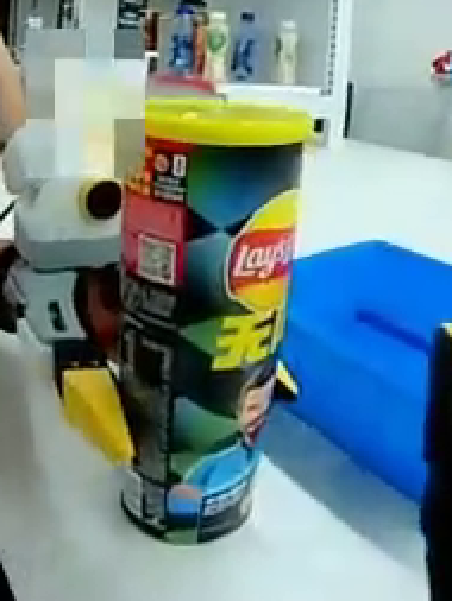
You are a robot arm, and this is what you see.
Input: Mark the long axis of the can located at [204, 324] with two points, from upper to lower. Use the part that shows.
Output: [218, 101] and [185, 542]
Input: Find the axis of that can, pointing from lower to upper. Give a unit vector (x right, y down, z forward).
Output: [0.07, -0.90, -0.44]
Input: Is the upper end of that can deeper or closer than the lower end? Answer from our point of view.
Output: Closer.
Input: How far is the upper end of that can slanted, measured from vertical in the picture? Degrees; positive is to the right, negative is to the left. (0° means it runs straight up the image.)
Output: 4
